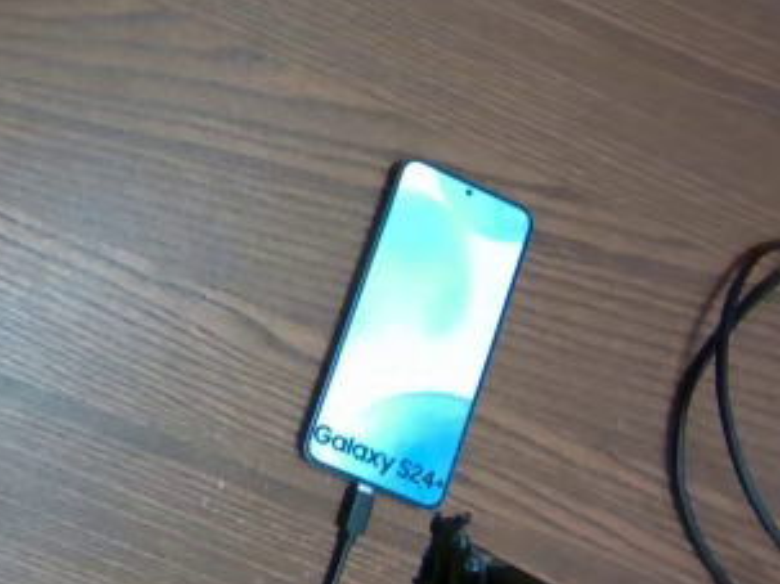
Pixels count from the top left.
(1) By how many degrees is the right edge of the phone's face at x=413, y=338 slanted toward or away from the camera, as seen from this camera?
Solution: 35° away
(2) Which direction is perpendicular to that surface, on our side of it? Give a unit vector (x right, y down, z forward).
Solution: (0.55, -0.07, -0.83)
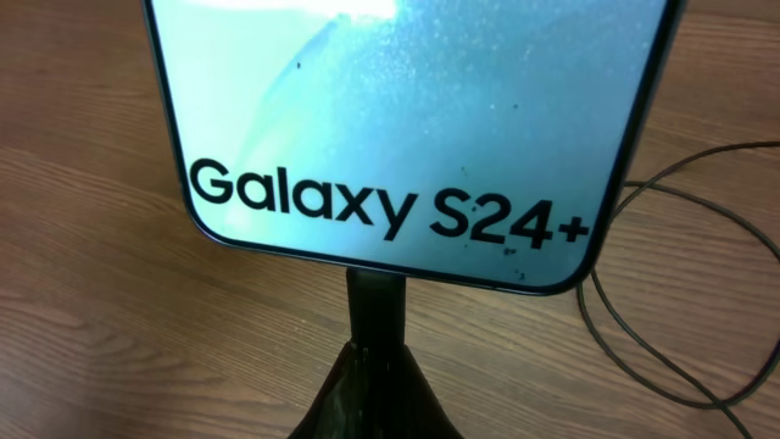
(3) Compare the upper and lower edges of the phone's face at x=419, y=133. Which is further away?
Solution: lower
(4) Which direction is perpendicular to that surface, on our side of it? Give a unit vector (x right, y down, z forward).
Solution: (-0.17, 0.41, -0.90)
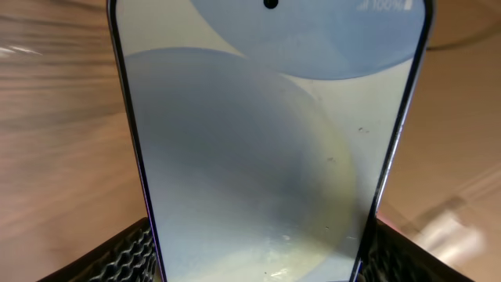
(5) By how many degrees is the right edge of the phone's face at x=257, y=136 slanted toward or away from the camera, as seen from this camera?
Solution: 1° toward
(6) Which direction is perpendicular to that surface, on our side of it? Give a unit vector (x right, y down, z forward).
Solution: (-0.05, 0.40, -0.92)
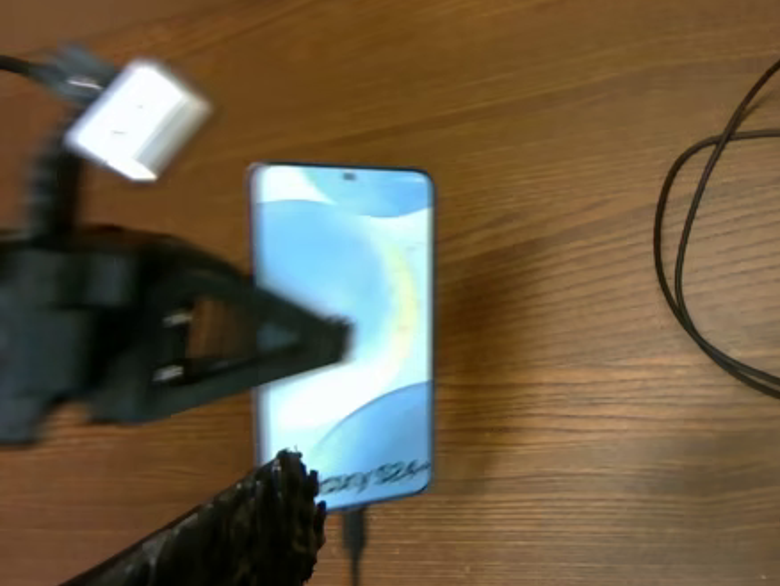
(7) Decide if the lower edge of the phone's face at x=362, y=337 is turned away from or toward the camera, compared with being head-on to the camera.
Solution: away
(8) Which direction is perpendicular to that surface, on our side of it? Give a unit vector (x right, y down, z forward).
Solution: (0.19, 0.14, -0.97)
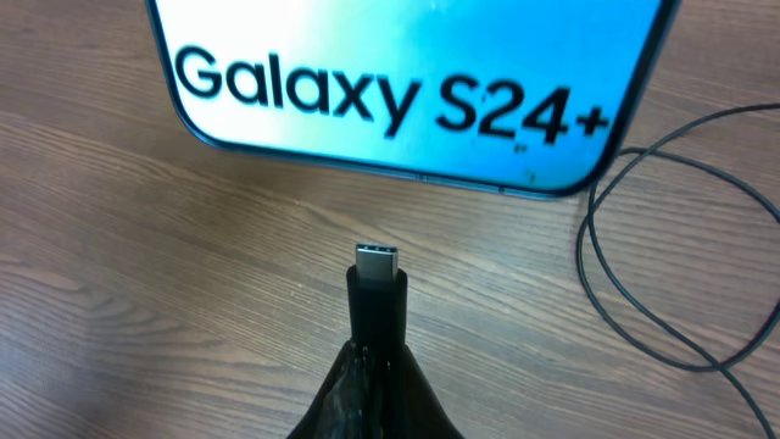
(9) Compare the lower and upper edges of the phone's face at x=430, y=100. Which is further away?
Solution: lower
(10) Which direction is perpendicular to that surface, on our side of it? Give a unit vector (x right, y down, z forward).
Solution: (-0.10, 0.51, -0.85)
